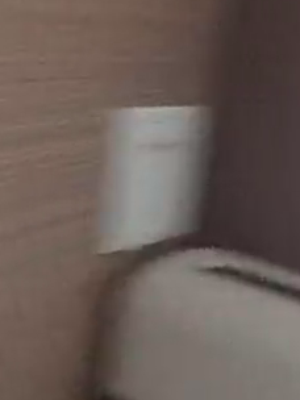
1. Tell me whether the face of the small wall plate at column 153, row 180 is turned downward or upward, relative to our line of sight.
down
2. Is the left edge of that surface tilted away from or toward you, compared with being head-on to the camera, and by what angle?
toward by 60 degrees
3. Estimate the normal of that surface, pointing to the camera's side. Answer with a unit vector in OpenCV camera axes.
(0.85, 0.18, -0.49)
